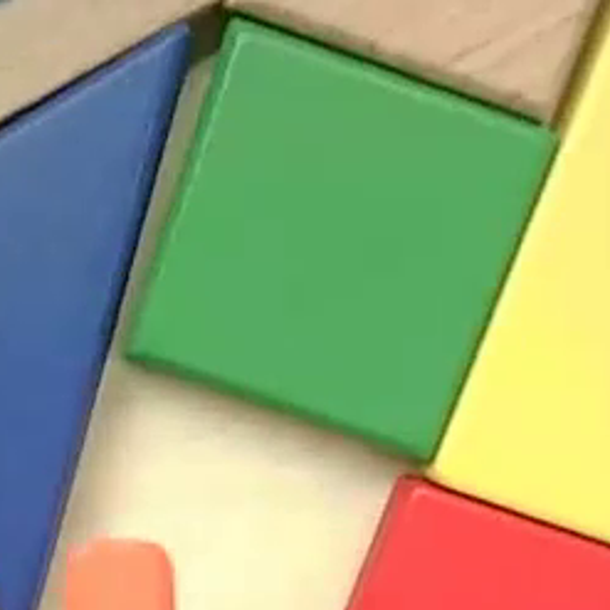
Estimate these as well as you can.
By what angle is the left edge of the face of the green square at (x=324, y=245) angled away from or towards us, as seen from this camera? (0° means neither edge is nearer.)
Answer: 5 deg towards
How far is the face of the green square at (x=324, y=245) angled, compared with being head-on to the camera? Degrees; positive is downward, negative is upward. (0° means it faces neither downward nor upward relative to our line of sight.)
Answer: -3
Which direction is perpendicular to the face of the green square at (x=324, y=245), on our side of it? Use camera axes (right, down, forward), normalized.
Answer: x=0.07, y=-0.01, z=-1.00
